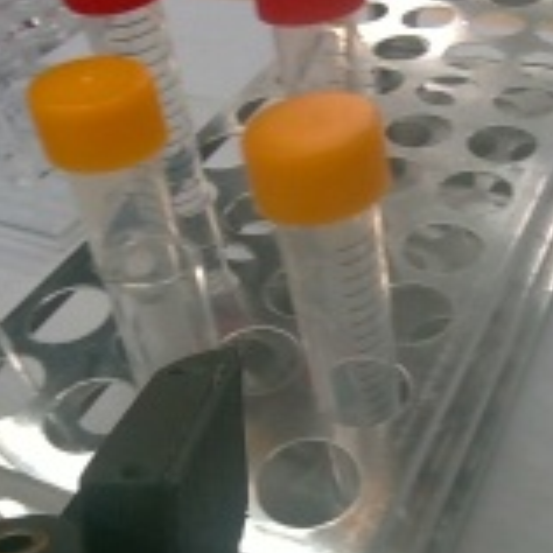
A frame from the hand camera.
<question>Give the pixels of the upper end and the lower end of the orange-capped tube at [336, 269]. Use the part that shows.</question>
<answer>[304, 95] and [365, 430]</answer>
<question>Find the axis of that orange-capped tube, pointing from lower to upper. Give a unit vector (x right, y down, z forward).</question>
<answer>[-0.19, -0.76, -0.62]</answer>
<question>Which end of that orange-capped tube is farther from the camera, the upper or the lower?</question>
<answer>the lower end</answer>
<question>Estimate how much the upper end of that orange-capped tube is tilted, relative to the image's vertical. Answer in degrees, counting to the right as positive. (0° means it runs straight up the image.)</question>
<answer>-10</answer>
